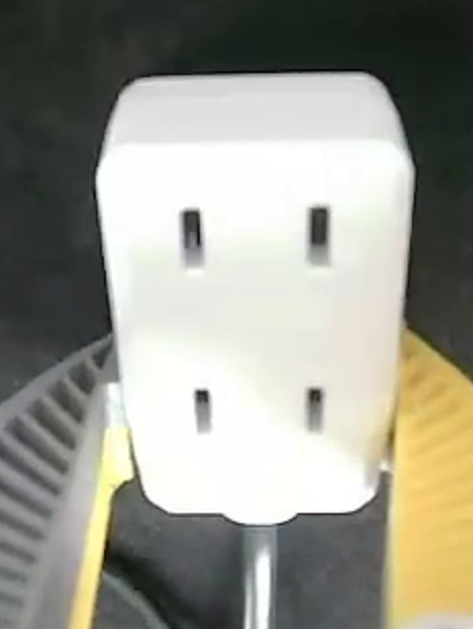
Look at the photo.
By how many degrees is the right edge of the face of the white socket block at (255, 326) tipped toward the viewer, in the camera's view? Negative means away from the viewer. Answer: -1
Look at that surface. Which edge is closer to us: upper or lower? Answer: The upper edge.
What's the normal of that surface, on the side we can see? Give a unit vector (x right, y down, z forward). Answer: [0.00, 0.60, -0.80]
